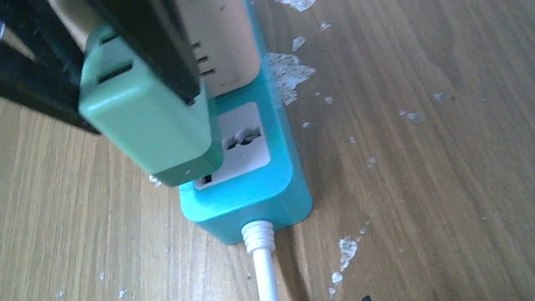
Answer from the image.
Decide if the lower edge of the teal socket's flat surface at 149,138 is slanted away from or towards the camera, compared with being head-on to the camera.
away from the camera
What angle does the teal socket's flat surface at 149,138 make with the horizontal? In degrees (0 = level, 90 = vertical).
84°
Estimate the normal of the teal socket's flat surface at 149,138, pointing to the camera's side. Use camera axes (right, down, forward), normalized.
x=0.16, y=0.73, z=-0.66
